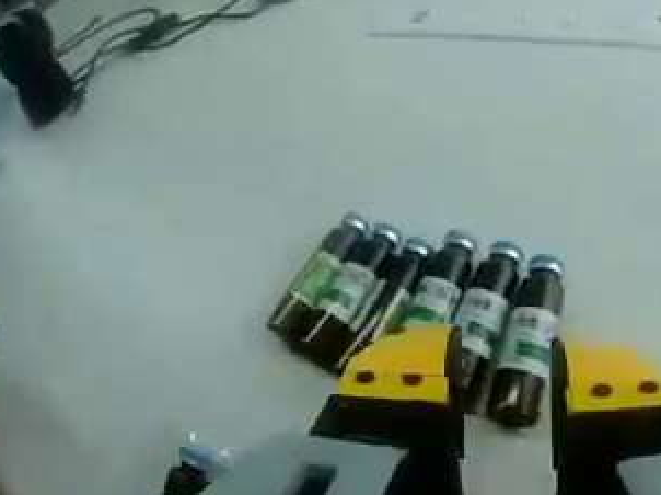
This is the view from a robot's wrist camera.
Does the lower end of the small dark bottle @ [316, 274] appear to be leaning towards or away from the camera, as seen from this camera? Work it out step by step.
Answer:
Ends: lower [276, 333]; upper [358, 215]
Axis, upper to lower (right, down, forward): (-0.56, 0.76, -0.31)
Result: towards
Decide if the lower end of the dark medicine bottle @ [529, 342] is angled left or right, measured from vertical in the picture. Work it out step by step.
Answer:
Ends: lower [507, 427]; upper [549, 256]
Result: left
